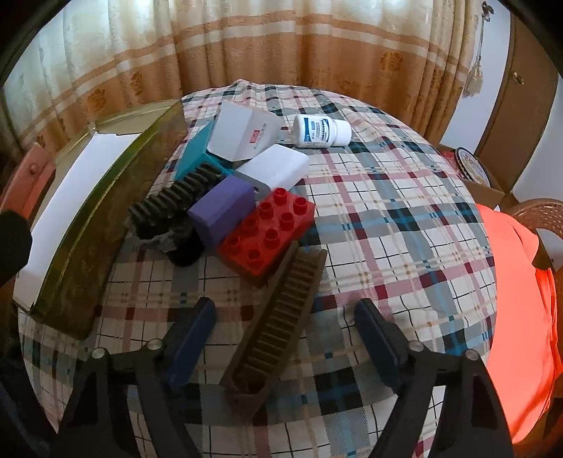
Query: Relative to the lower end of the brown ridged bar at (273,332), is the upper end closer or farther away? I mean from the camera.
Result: farther away
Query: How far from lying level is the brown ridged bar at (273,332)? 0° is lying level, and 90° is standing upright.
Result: 2°
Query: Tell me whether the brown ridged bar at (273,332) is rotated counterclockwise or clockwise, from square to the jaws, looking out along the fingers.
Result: CW
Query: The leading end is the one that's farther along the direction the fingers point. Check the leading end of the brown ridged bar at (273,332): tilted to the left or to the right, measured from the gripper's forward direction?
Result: right
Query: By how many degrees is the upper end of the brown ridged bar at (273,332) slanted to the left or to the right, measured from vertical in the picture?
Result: 26° right
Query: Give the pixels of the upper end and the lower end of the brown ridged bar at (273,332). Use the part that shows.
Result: (314,245) and (230,415)
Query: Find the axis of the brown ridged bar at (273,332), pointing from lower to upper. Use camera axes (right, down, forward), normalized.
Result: [0.42, -0.71, 0.57]
